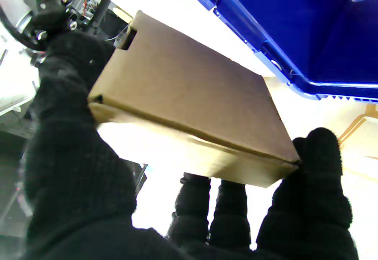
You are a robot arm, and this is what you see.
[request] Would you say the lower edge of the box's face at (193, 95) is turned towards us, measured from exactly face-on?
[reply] Yes
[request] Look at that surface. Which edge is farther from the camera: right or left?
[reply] Right
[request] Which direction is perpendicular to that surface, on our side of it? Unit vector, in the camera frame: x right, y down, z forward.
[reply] x=0.33, y=-0.63, z=-0.70
